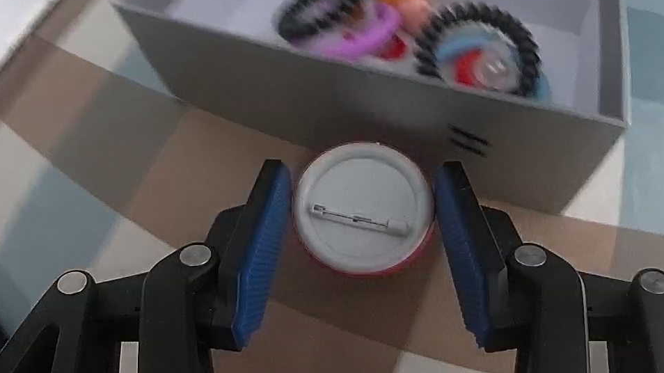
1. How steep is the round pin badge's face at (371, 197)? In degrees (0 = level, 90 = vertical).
11°.
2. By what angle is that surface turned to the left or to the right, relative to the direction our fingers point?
To the left by 2°.
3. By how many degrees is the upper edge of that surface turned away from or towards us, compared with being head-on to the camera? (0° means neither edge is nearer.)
Away from us by 11°.
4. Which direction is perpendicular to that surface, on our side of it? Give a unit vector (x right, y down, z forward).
(-0.10, -0.22, -0.97)
